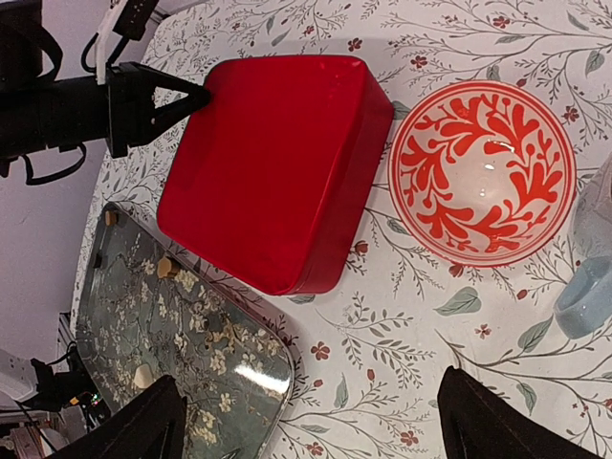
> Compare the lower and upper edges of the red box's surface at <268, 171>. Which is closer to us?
the lower edge
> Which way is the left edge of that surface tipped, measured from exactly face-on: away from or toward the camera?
away from the camera
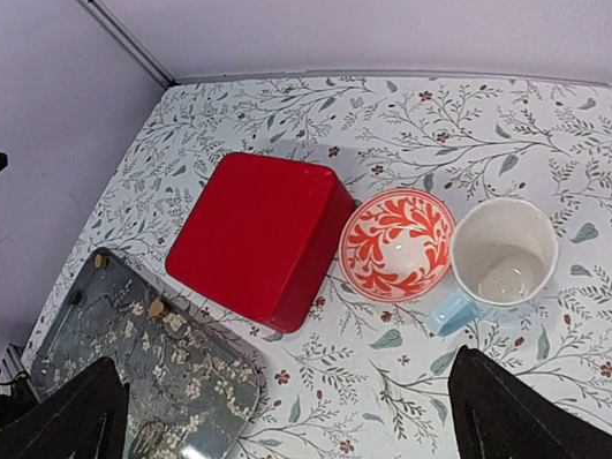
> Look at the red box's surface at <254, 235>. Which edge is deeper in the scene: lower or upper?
the upper edge
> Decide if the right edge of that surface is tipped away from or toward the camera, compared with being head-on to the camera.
toward the camera
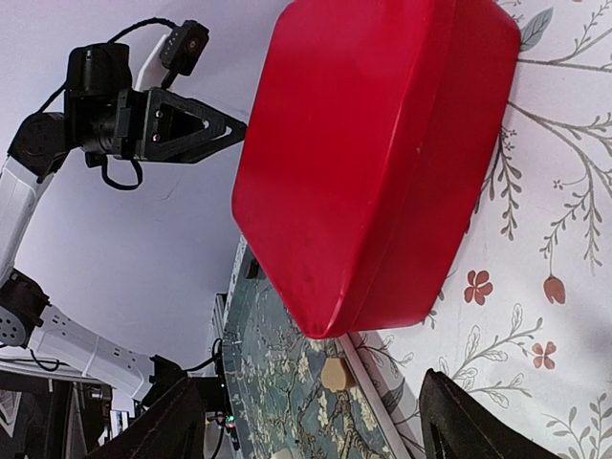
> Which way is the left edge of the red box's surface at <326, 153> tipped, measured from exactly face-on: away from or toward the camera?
away from the camera
